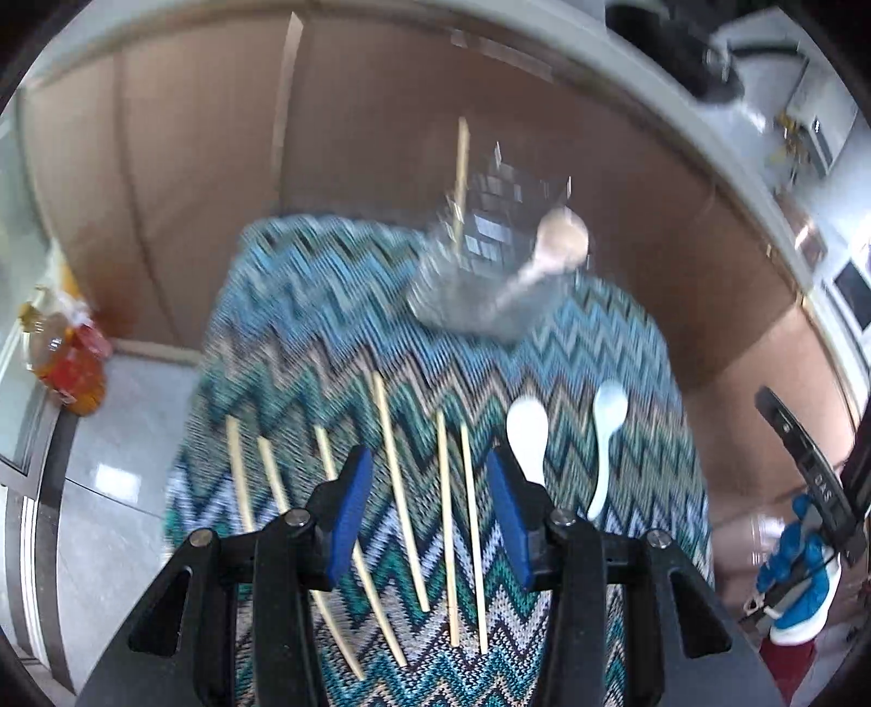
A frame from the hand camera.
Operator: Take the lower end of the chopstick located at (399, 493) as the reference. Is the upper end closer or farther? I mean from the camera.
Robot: farther
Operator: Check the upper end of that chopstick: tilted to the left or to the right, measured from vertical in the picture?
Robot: left
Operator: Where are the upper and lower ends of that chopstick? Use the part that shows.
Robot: (376, 371) and (426, 612)
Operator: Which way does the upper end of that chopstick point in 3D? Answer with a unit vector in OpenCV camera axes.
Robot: (-0.22, -0.84, 0.49)
